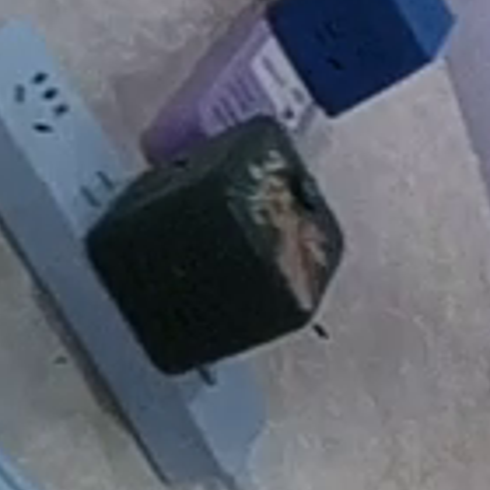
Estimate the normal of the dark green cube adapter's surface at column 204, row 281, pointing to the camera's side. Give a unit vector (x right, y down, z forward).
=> [-0.32, 0.44, -0.84]
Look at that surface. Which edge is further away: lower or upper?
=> lower
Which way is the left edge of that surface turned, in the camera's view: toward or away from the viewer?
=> away
